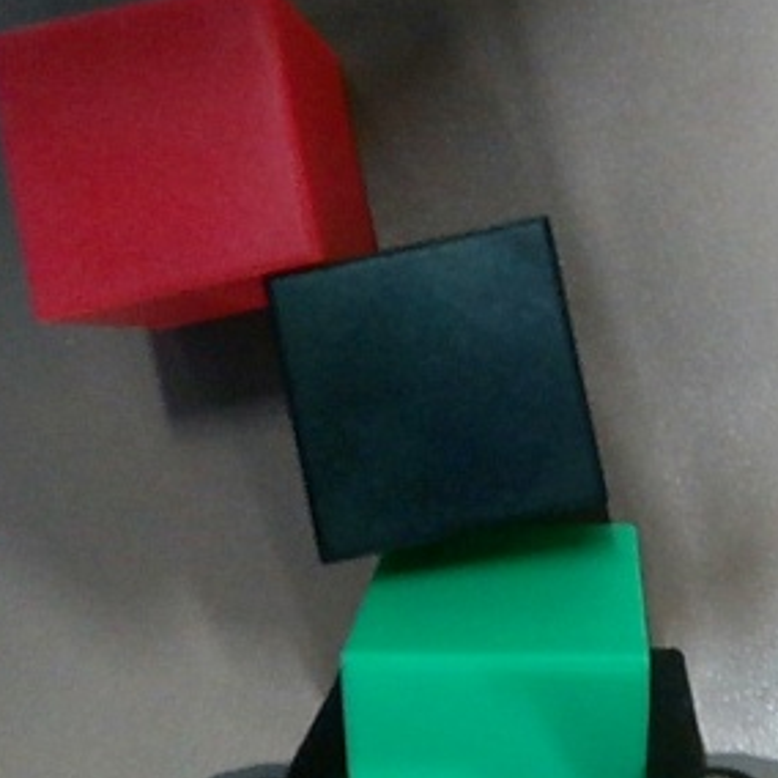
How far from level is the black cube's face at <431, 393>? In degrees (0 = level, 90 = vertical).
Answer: 1°
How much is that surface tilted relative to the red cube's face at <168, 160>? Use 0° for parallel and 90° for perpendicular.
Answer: 2°
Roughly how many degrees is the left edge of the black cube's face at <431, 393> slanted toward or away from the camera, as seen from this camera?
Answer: away by 7°
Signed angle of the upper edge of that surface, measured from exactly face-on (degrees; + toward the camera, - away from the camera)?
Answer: 7
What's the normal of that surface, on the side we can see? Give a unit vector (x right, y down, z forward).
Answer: x=-0.16, y=0.12, z=-0.98
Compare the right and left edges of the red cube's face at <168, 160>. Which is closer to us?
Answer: right
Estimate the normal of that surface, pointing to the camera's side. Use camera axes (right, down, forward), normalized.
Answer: x=-0.20, y=0.11, z=-0.97
